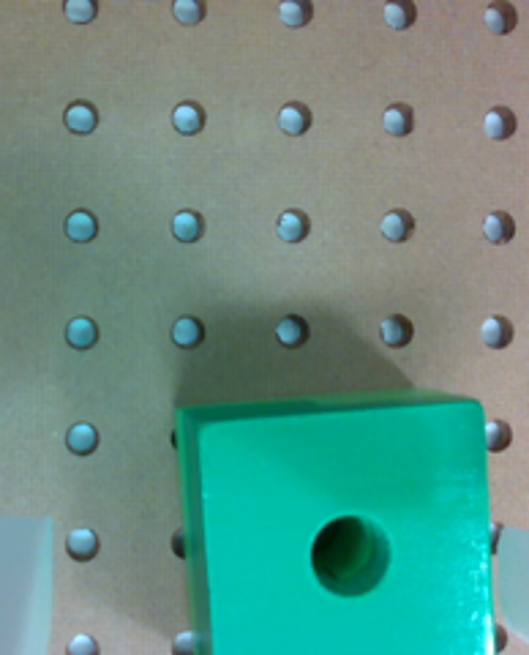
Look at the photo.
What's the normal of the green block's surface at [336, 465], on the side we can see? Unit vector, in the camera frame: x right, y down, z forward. [0.25, 0.04, -0.97]
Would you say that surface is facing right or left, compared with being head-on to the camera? right
